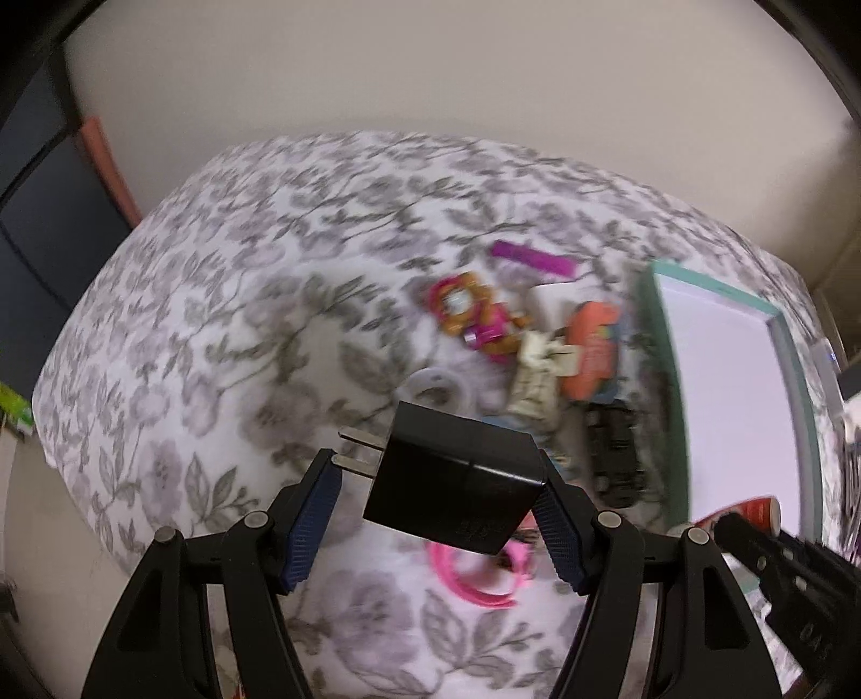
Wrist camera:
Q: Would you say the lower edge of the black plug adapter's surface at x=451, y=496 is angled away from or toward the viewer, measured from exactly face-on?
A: Away
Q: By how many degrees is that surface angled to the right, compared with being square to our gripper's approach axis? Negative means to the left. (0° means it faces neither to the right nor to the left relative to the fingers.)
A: -7
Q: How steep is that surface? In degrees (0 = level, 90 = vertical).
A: 39 deg
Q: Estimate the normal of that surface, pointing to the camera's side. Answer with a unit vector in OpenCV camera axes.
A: [-0.10, 0.13, -0.99]
